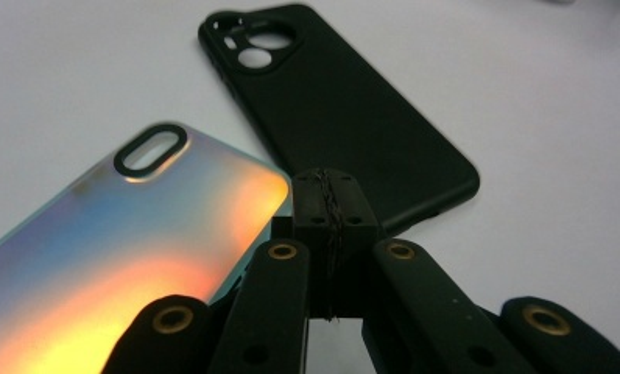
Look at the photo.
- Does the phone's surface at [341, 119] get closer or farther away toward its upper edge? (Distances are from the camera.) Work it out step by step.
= Normal (right, down, forward): [0.11, -0.57, -0.81]
Result: farther away
